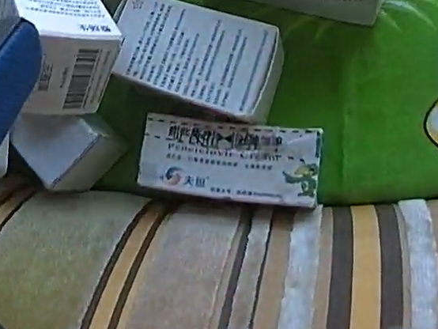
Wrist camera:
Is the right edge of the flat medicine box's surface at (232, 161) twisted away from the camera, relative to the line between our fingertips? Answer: nope
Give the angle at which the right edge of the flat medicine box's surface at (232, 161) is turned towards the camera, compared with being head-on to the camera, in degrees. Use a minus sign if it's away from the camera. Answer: 9
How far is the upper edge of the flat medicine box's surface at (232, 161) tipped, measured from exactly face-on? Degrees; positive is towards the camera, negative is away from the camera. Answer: -2
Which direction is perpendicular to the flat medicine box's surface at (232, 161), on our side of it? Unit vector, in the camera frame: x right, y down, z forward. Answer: [-0.18, -0.03, -0.98]
